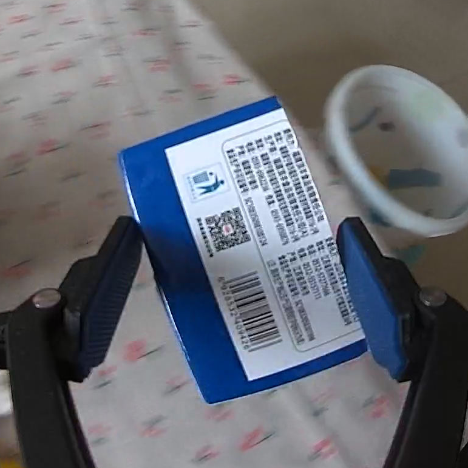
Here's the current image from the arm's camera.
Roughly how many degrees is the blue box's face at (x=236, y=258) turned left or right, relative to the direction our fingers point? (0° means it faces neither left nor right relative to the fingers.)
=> 4 degrees left
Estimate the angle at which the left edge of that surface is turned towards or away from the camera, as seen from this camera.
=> 3 degrees away
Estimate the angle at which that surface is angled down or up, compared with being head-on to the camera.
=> 5 degrees down
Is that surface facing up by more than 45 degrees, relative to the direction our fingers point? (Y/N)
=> N
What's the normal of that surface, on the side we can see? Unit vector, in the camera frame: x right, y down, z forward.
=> (-0.05, 0.02, -1.00)
